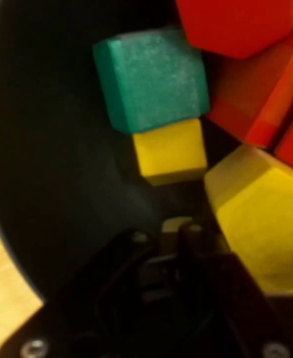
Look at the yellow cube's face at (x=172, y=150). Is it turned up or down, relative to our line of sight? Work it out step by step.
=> Normal (right, down, forward): [0.02, 0.33, -0.94]
Result: Down
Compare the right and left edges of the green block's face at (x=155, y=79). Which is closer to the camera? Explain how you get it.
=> Normal (right, down, forward): [0.23, 0.30, -0.93]
Result: The left edge
